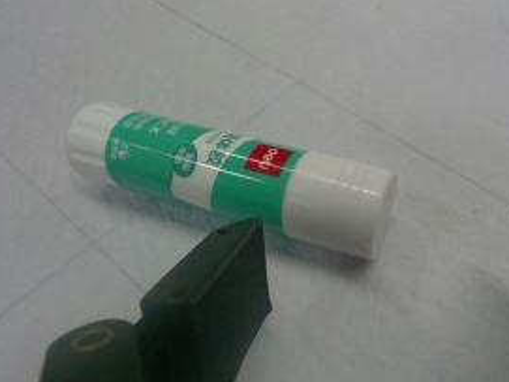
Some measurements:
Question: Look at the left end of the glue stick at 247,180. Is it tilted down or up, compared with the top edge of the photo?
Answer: Up

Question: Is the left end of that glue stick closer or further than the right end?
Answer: Further

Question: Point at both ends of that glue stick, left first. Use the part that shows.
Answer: 68,131 and 389,219

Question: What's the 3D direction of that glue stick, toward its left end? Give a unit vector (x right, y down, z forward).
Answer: [-0.88, -0.25, 0.40]

